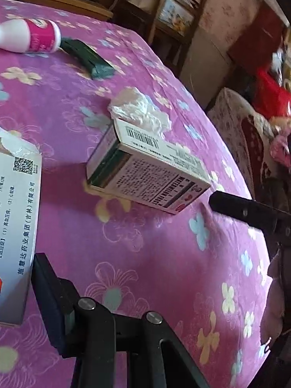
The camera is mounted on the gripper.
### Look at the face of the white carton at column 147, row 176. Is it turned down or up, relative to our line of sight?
Down.

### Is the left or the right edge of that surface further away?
Right.

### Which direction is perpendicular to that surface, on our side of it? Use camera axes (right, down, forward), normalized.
[0.19, 0.81, -0.55]

